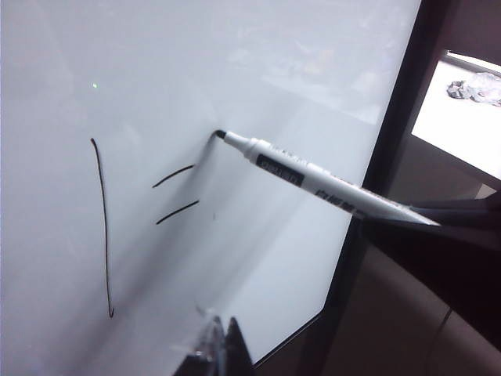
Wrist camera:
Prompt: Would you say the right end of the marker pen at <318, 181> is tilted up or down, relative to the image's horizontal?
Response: Down.

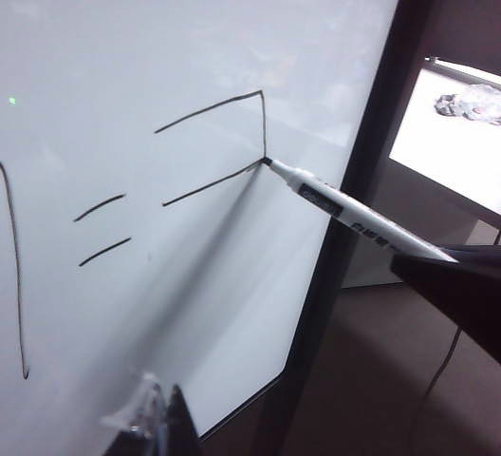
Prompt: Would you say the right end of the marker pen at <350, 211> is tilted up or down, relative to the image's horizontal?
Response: Down.

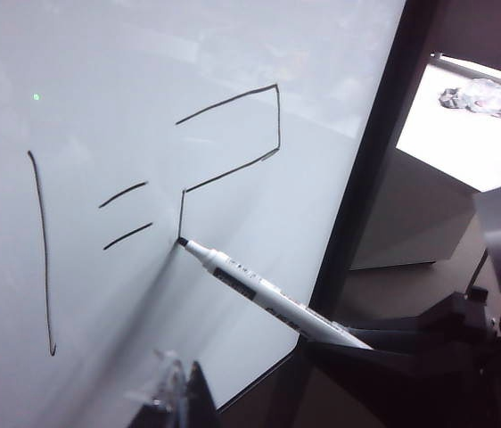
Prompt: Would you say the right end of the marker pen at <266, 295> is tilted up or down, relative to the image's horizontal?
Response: Down.

